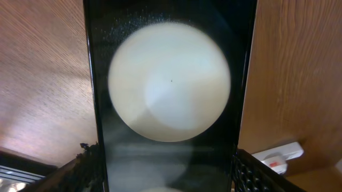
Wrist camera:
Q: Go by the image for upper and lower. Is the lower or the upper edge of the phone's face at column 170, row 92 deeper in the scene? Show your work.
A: Normal (right, down, forward): x=0.01, y=0.29, z=-0.96
Result: the lower edge
